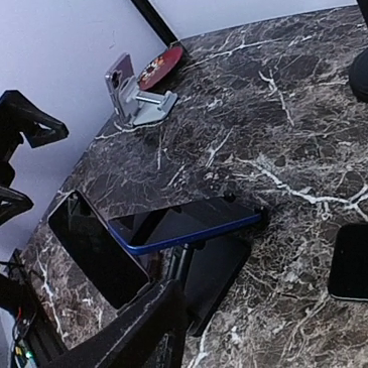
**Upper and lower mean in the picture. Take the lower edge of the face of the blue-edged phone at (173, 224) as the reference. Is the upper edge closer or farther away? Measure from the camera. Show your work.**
Normal (right, down, forward): [0.03, -0.96, -0.29]
Result: Farther away

